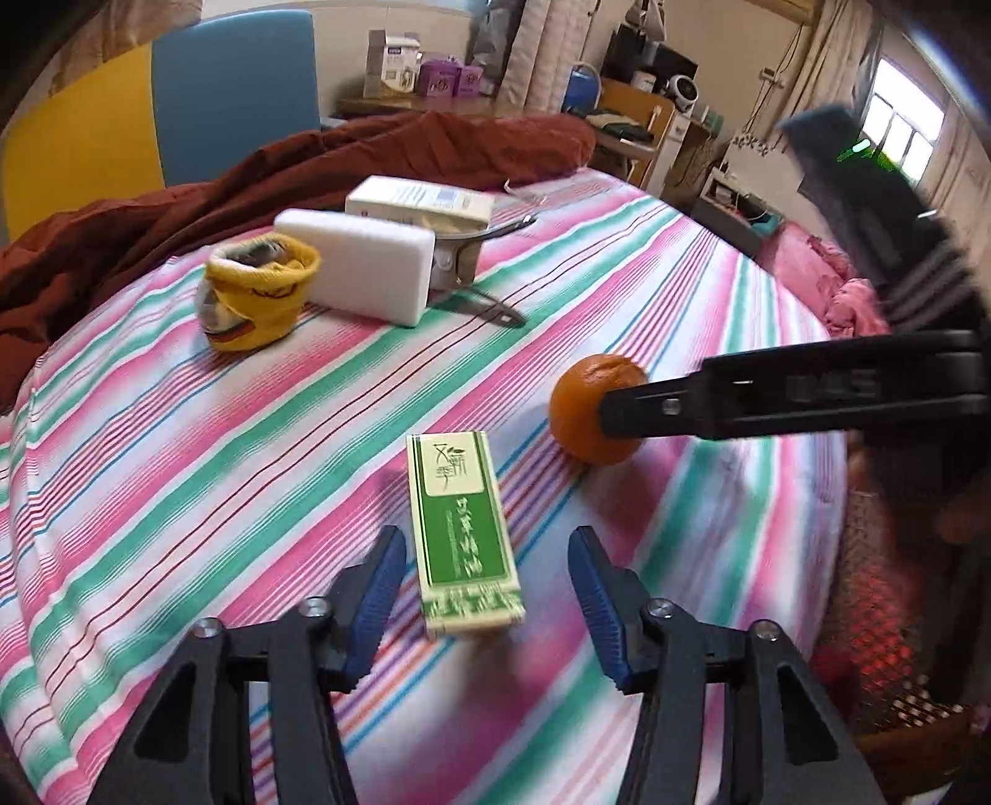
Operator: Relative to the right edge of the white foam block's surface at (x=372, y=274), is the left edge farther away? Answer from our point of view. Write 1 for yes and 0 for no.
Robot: 1
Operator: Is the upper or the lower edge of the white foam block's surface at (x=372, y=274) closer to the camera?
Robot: Upper
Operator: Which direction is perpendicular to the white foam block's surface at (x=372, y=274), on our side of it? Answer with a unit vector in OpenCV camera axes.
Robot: (-0.11, 0.70, -0.71)
